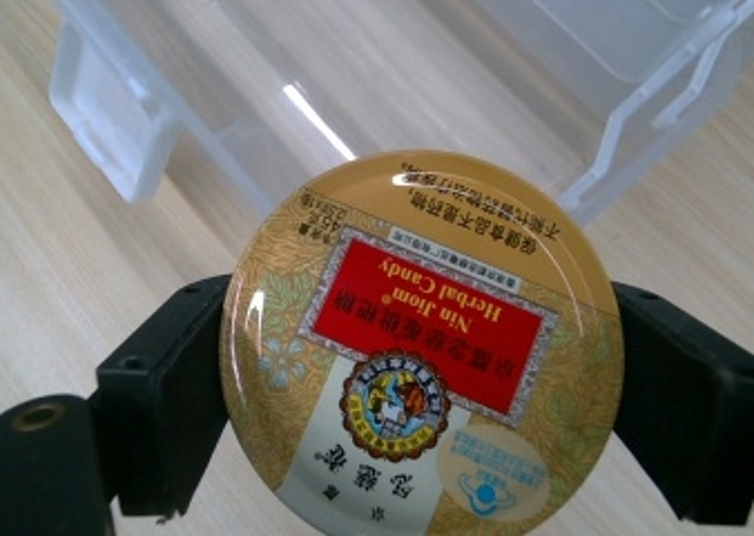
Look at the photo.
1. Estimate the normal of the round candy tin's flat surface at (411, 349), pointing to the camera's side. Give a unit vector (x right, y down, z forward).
(0.01, -0.10, -0.99)
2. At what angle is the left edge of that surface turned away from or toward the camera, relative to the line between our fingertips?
1° away
